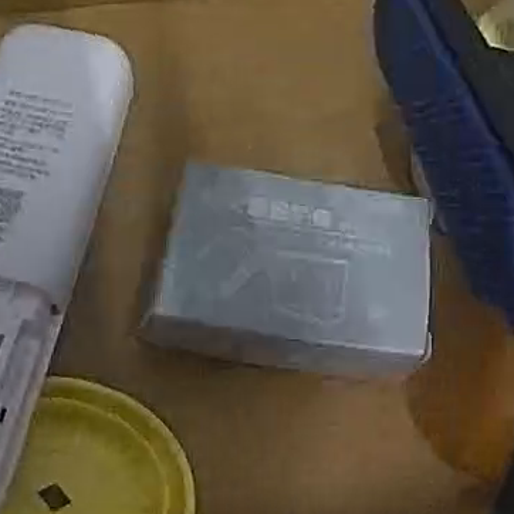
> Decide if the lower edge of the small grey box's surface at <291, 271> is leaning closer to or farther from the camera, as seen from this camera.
Closer to the camera.
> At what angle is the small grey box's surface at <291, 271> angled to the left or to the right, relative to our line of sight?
13 degrees to the right.
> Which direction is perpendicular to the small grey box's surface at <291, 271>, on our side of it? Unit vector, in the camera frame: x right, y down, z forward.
(0.18, -0.40, -0.90)
